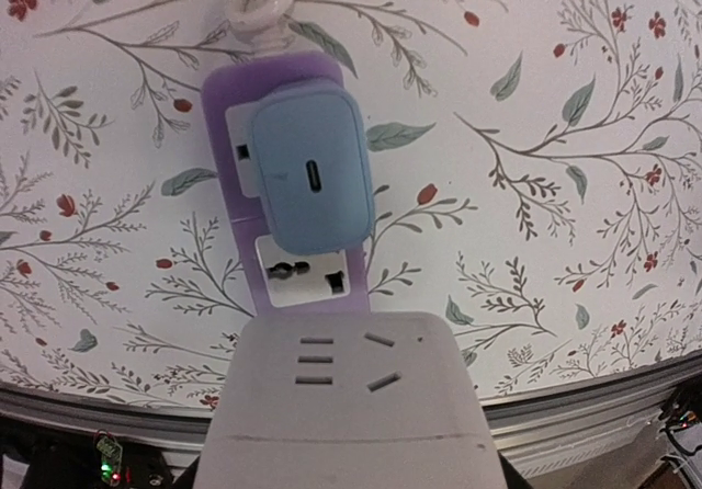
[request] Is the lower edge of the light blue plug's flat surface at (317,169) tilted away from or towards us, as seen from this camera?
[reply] Away from us
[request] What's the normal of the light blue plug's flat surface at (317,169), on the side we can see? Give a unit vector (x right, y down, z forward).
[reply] x=0.17, y=0.44, z=-0.88
